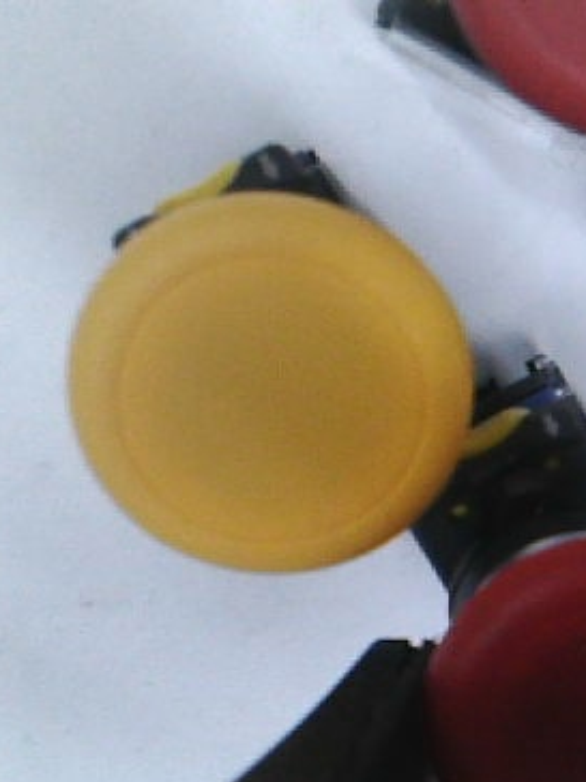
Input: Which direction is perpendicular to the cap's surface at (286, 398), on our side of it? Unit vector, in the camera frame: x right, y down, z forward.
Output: (-0.06, 0.22, -0.97)
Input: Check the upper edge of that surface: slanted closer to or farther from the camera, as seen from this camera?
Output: Closer to the camera.
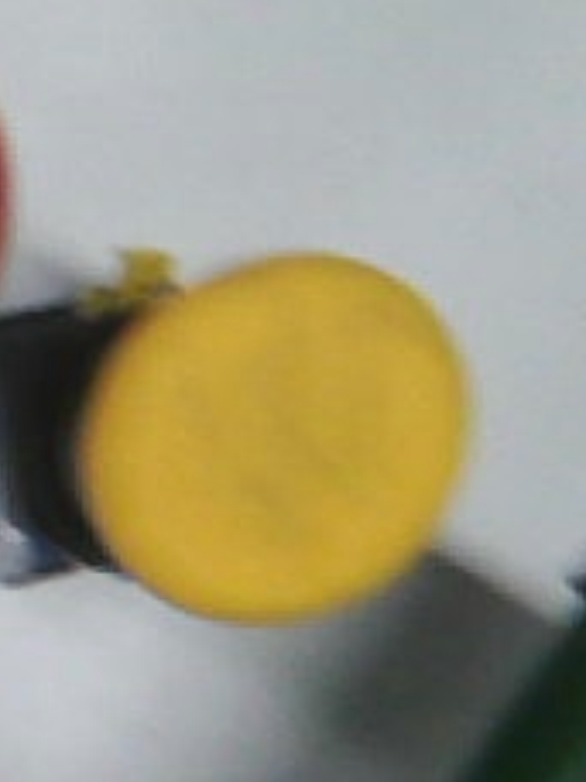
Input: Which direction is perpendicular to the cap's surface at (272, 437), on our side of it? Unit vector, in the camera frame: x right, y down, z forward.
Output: (0.42, 0.02, -0.91)
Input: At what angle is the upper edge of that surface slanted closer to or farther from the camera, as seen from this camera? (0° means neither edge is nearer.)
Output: 3° closer to the camera.
